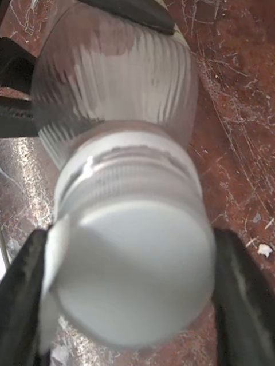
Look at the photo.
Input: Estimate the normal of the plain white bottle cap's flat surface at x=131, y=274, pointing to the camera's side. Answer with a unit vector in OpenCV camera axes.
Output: [0.10, 0.45, -0.89]
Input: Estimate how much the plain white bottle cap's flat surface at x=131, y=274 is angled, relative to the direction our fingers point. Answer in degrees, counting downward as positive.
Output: -20
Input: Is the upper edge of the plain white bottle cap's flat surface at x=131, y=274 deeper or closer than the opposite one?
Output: Closer.
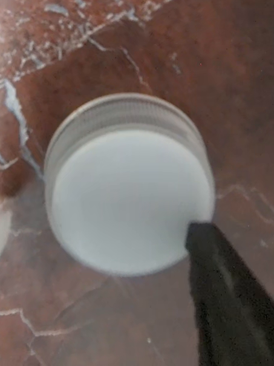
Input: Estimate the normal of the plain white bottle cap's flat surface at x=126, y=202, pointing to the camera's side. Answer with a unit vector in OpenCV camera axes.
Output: [0.08, 0.57, -0.82]
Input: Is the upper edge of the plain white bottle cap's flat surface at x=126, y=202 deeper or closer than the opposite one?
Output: Closer.
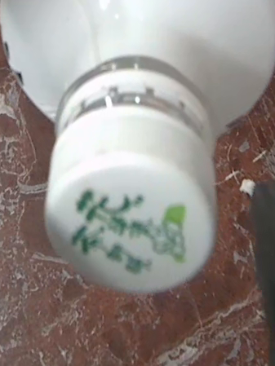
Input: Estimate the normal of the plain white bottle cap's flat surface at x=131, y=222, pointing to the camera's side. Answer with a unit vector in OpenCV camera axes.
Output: [-0.04, 0.70, -0.71]
